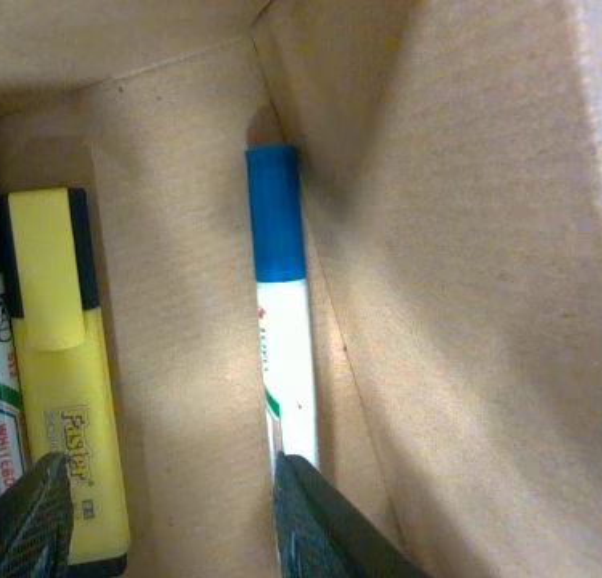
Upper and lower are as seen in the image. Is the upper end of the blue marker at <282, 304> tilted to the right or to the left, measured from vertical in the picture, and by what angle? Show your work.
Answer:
Ends: upper <270, 146>; lower <294, 467>
Result: 4° left.
